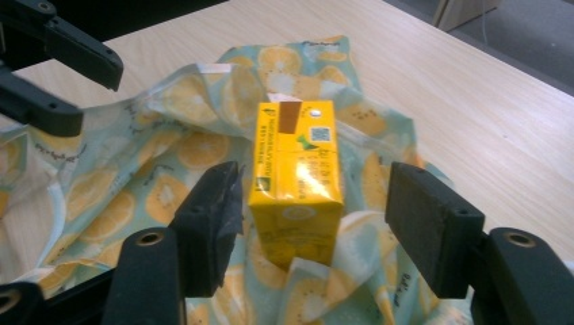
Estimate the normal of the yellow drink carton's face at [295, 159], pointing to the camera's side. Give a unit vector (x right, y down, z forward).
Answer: (-0.03, -0.56, -0.82)
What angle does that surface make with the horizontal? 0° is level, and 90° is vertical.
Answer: 2°.
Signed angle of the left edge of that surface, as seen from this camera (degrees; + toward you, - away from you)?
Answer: 0
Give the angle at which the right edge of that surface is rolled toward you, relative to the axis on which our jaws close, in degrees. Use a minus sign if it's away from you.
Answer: 2
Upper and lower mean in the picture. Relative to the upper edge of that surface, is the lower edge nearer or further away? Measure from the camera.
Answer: Nearer.
